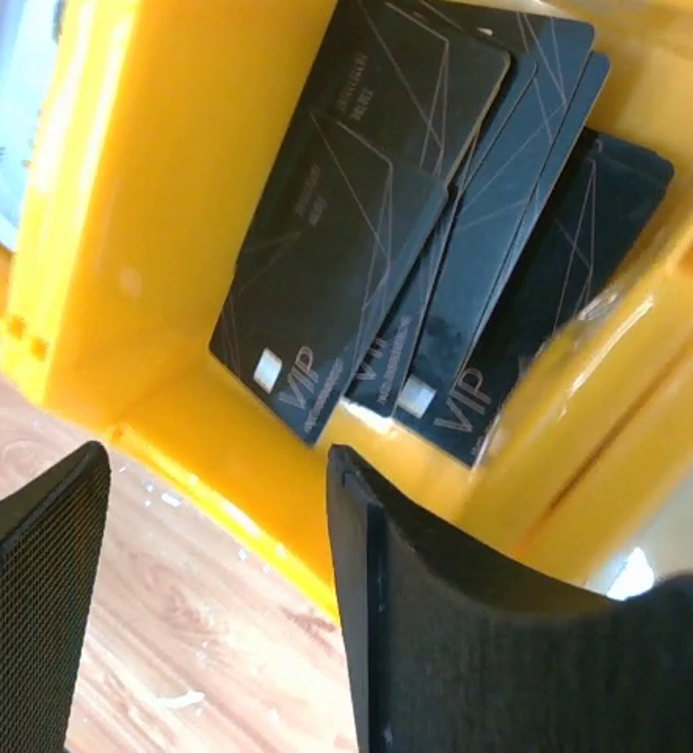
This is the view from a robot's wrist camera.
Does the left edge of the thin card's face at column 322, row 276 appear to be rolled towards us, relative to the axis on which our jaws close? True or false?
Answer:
False
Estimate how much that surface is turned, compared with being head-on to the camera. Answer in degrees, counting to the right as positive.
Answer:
-34
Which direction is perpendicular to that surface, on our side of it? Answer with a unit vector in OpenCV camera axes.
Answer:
[-0.52, 0.17, -0.84]
